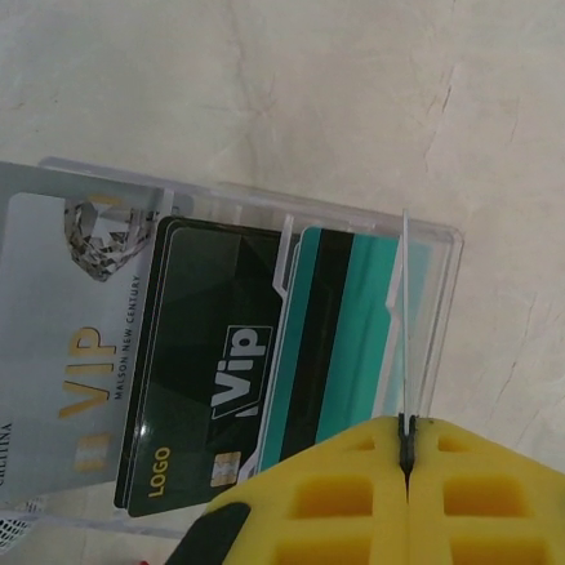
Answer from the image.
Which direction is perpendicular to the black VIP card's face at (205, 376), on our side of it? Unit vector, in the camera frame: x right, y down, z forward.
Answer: (0.42, 0.22, -0.88)
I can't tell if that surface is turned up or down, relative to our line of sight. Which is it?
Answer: down
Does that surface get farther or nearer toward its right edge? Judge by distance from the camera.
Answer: farther
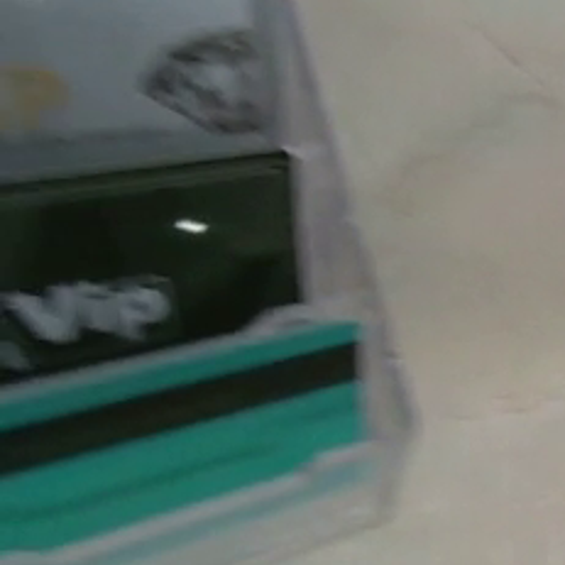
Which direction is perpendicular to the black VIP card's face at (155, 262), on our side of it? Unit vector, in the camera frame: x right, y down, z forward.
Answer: (0.35, 0.44, -0.83)
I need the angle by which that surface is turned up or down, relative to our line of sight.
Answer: down by 26 deg
